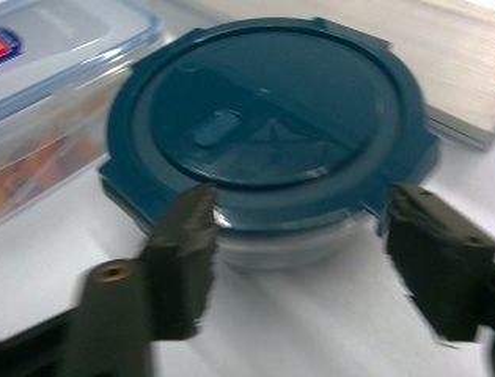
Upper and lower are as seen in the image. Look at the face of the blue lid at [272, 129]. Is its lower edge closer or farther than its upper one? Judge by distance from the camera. Closer
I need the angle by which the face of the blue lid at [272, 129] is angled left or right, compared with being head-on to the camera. 4° left
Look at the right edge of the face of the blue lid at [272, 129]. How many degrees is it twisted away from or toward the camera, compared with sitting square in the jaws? 4° toward
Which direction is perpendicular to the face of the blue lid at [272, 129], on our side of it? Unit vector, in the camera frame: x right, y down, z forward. (-0.11, -0.54, -0.83)
